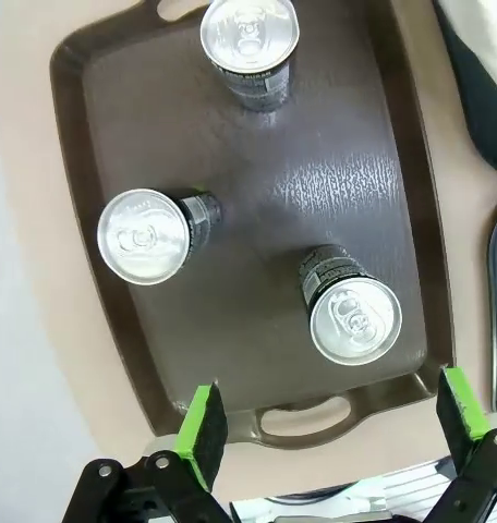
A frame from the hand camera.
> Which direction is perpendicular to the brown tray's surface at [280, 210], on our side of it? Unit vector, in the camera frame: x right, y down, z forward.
(-0.07, 0.21, -0.97)
